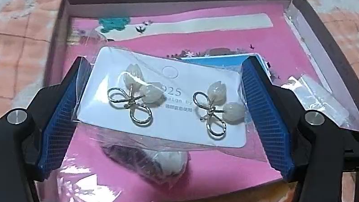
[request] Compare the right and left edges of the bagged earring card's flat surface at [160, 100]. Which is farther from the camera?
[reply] the right edge
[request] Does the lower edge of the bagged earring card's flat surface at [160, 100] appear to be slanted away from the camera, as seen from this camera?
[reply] no
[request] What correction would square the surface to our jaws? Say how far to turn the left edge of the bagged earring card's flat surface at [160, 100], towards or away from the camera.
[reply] turn it away from the camera by 8 deg
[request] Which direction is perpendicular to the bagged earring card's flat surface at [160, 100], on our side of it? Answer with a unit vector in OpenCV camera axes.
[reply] [0.19, -0.40, -0.90]
